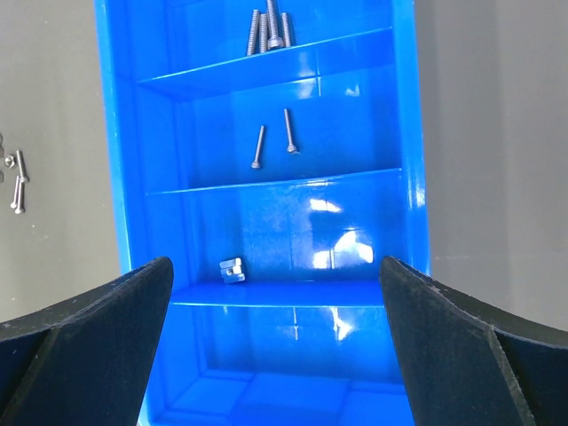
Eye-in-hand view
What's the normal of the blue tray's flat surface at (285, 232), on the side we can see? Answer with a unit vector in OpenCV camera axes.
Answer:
[-0.29, 0.07, -0.95]
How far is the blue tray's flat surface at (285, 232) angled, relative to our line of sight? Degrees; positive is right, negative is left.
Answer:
-17
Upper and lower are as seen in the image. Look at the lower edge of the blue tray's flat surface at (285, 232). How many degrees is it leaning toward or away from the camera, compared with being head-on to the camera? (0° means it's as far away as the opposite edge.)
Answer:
away from the camera by 7 degrees
